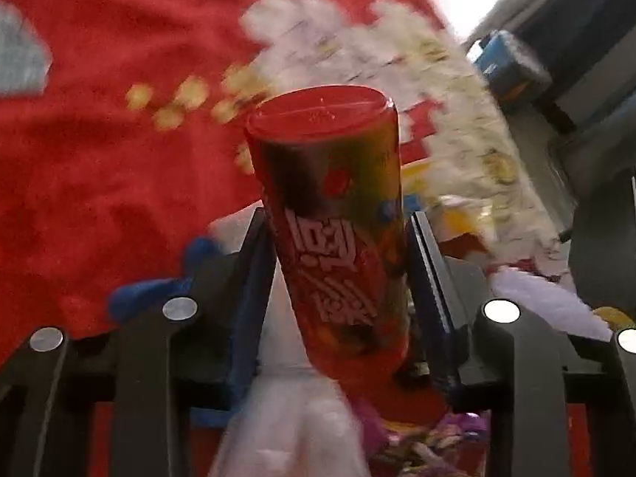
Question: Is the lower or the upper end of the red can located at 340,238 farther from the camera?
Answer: The lower end

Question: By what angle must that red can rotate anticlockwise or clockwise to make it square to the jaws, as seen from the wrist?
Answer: Turn it clockwise by 7 deg

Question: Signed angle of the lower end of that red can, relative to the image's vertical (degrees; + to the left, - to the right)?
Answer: -8

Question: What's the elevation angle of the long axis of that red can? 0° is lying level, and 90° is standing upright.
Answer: 42 deg

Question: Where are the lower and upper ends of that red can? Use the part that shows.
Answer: 361,387 and 320,86

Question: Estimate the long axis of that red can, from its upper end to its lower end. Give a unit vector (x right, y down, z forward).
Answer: x=0.13, y=0.85, z=0.51

